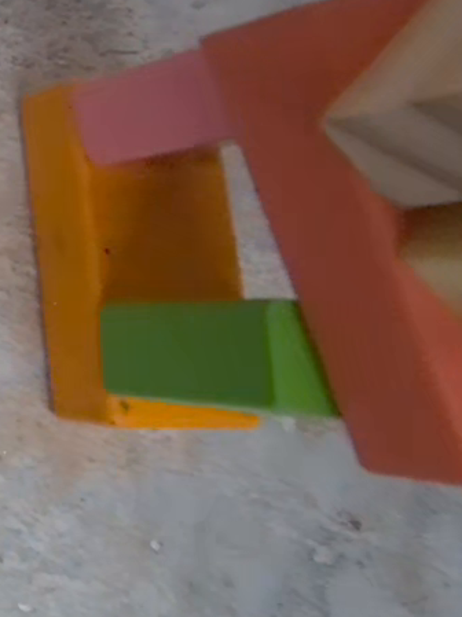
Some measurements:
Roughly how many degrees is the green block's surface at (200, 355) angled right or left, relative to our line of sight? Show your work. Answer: Normal (right, down, forward): (-0.71, 0.00, -0.70)
Result: 47° left
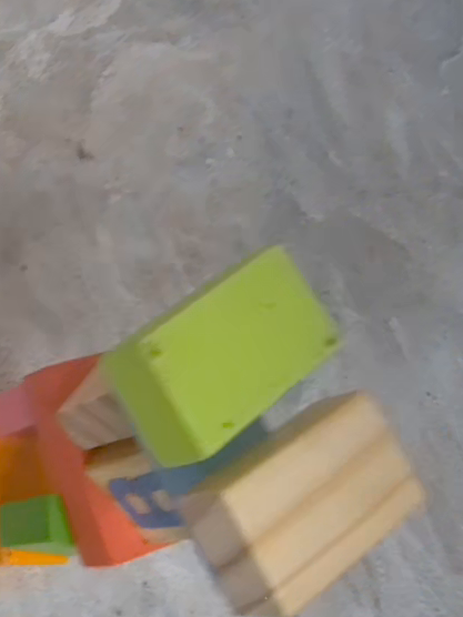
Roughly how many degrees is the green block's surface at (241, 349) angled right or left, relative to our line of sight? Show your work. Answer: Normal (right, down, forward): (0.72, -0.33, -0.62)
Result: 49° right
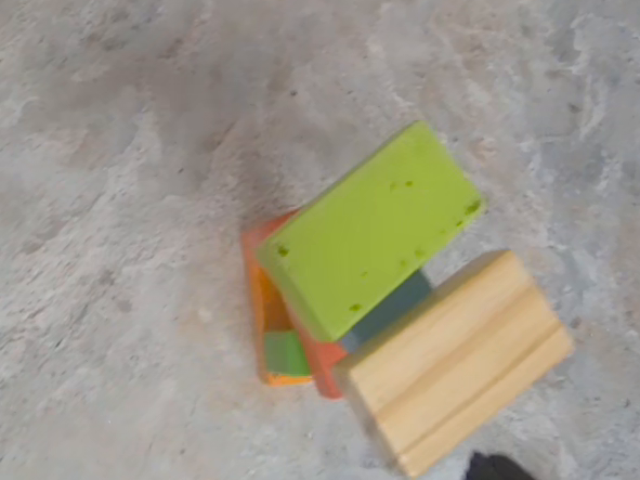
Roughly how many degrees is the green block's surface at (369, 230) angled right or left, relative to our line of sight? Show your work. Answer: Normal (right, down, forward): (0.34, -0.13, -0.93)
Result: 24° right
